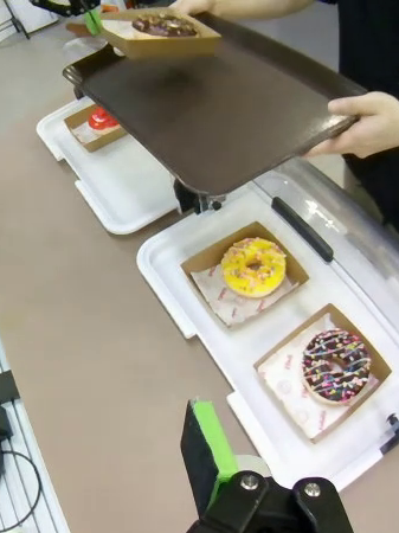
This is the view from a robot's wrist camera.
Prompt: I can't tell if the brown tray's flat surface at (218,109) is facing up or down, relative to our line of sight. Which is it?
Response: Up

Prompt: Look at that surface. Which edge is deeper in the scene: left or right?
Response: Left

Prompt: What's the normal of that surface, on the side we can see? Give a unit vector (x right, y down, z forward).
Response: [-0.20, -0.54, -0.82]

